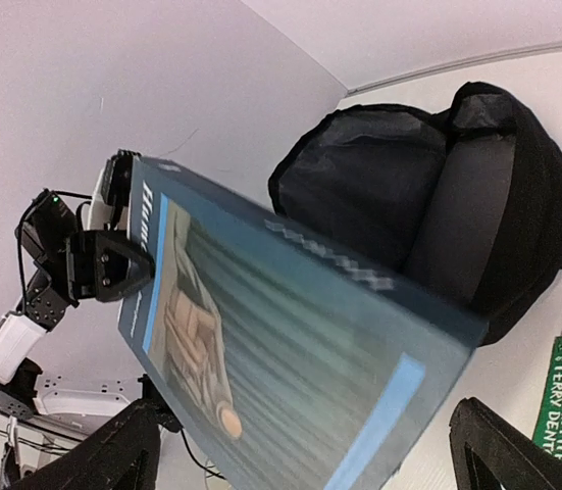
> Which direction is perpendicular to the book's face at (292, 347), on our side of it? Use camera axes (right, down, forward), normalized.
x=-0.69, y=0.03, z=-0.73
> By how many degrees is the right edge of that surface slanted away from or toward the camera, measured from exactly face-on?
43 degrees toward
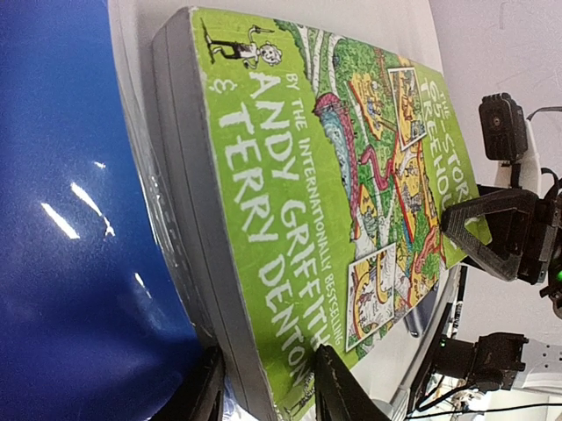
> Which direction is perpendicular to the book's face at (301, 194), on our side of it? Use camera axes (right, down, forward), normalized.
x=0.69, y=0.04, z=-0.72
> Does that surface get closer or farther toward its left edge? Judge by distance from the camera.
closer
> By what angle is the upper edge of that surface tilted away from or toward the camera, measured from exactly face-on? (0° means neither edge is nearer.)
0 degrees
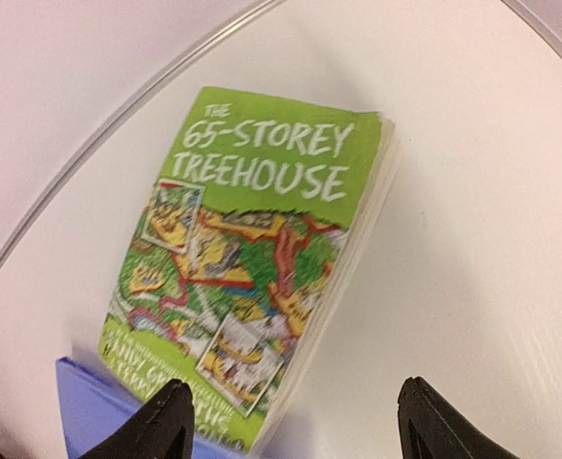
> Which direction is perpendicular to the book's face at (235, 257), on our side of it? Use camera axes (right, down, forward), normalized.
x=-0.41, y=-0.17, z=-0.89
